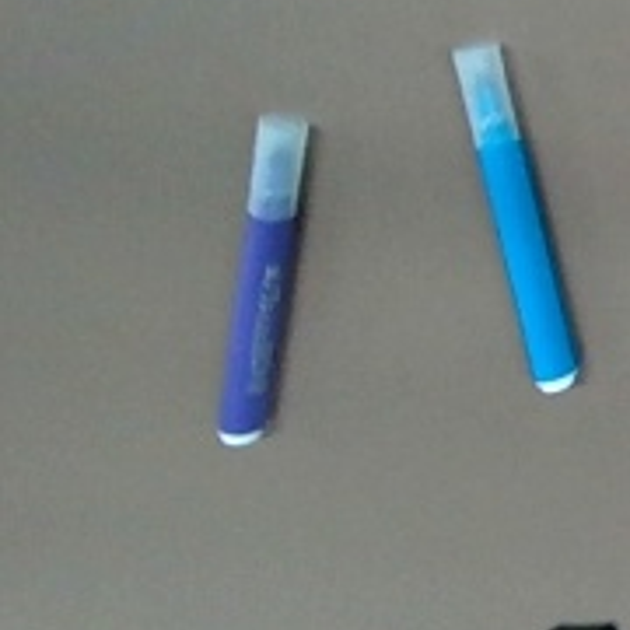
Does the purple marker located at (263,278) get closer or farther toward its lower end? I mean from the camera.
farther
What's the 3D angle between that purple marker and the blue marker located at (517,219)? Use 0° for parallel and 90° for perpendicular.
24 degrees
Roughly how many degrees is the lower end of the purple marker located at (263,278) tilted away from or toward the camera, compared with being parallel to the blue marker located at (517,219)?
away from the camera by 14 degrees
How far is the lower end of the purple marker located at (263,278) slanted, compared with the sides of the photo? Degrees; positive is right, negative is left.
-7
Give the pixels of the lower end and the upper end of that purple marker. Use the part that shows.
(242,446) and (284,115)
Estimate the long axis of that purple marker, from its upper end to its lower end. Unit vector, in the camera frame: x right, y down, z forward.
x=-0.09, y=0.88, z=0.46
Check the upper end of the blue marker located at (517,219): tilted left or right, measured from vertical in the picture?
left
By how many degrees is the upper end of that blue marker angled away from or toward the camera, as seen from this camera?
toward the camera by 13 degrees
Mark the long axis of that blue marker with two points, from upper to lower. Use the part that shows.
(476,45) and (559,390)
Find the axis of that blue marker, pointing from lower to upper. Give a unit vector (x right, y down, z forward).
x=-0.26, y=-0.93, z=-0.25
